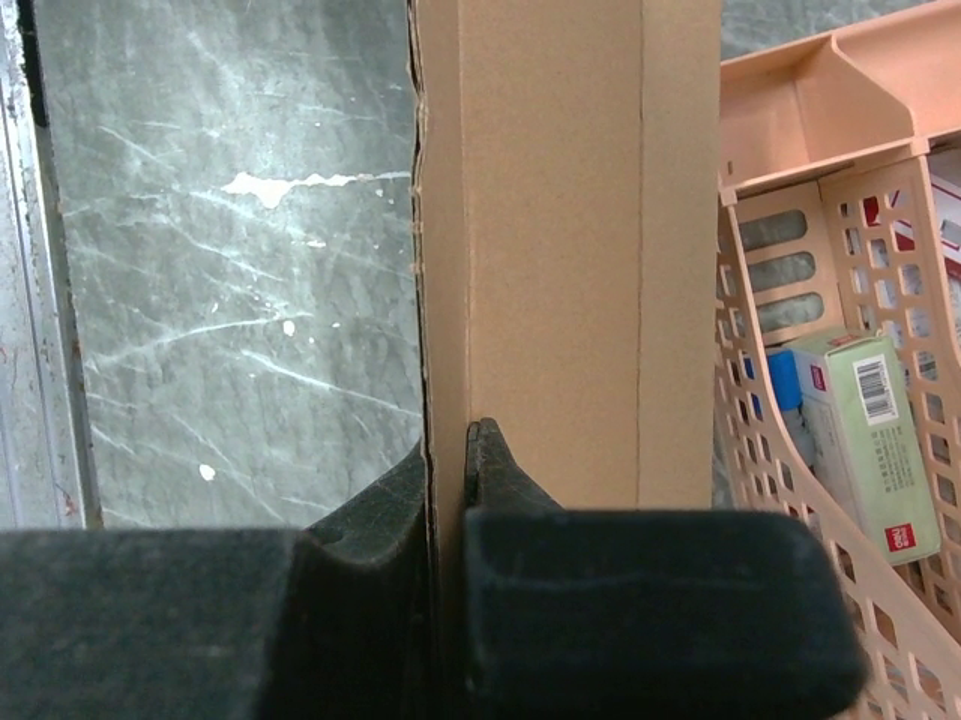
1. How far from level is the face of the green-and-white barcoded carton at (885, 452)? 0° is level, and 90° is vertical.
2°.
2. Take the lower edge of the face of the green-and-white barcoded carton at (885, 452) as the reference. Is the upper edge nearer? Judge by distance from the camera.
Yes.
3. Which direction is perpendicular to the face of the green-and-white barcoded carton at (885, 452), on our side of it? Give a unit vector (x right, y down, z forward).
(-0.11, 0.11, -0.99)
